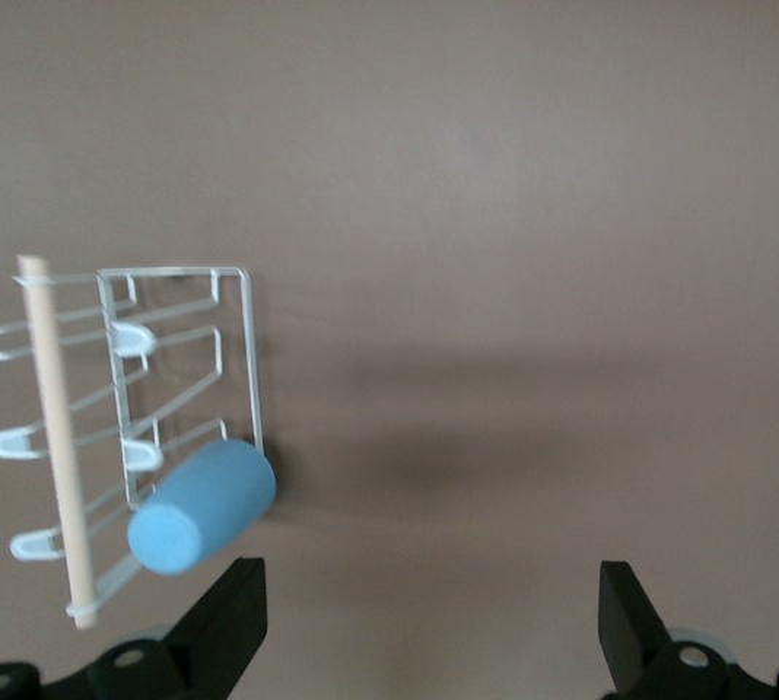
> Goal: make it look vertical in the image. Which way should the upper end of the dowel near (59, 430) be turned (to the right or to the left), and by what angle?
Turn it 9° right.
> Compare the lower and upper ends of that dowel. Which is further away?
Lower.
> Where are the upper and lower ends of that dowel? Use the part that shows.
(32, 255) and (85, 607)
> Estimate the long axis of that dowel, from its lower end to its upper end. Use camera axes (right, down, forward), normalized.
x=-0.04, y=-0.99, z=-0.17
